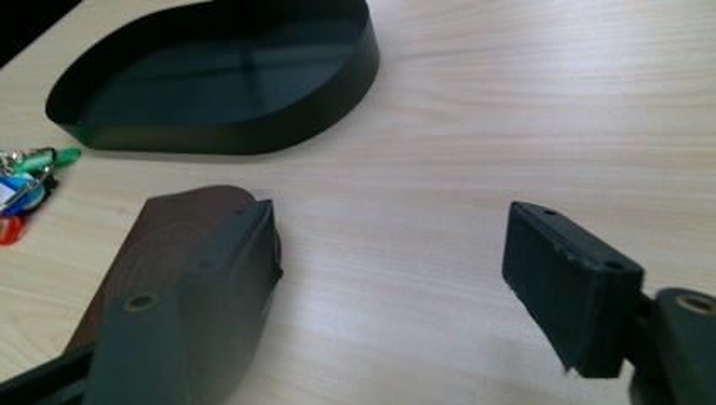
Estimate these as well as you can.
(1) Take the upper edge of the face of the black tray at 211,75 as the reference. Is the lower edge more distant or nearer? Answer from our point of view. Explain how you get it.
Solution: Normal (right, down, forward): [-0.28, -0.53, -0.80]
Result: nearer
